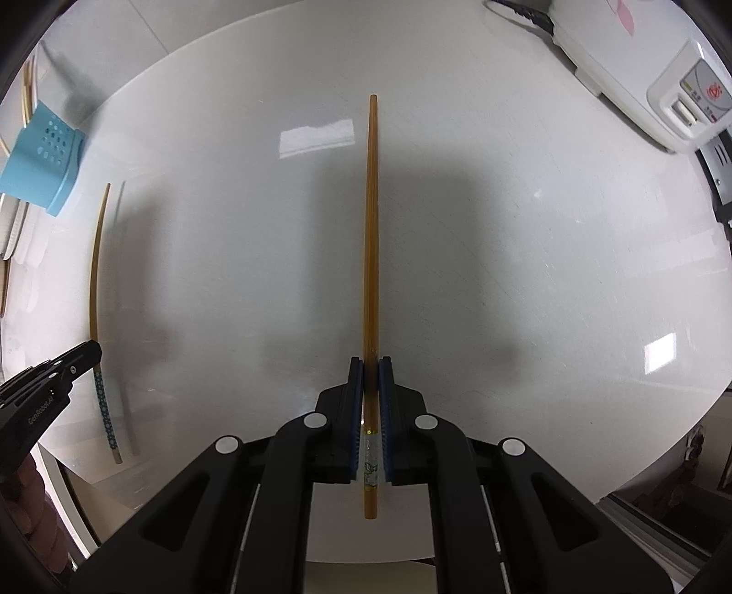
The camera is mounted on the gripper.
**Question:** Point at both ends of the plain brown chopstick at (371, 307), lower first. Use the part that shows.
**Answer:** (370, 519) and (373, 94)

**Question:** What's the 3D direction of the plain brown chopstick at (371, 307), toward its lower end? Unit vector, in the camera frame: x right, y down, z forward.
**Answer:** [-0.01, 0.98, -0.22]

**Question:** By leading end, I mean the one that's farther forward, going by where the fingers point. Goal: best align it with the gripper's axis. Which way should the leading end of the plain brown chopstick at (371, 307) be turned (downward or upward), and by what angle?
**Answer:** Turn it 63 degrees downward

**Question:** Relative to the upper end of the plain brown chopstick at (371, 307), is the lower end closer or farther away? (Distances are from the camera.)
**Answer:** Closer

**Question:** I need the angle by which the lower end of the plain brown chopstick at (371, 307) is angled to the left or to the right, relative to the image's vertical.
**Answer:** 0 degrees

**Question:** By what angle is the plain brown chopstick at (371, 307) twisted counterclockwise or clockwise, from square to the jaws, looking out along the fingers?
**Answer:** 0 degrees

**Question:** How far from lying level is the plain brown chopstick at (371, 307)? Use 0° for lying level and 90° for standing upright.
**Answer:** 6 degrees

